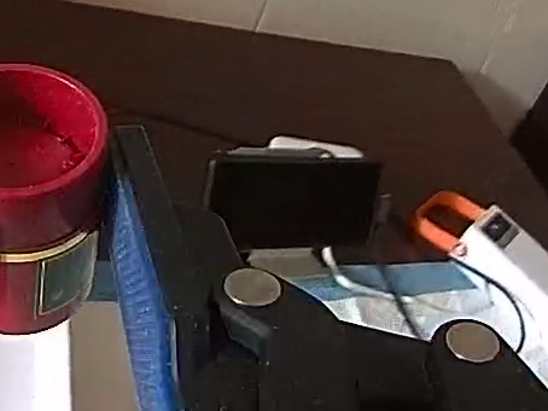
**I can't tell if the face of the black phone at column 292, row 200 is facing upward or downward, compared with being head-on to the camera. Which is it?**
down

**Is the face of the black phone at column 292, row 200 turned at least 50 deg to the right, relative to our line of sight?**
no

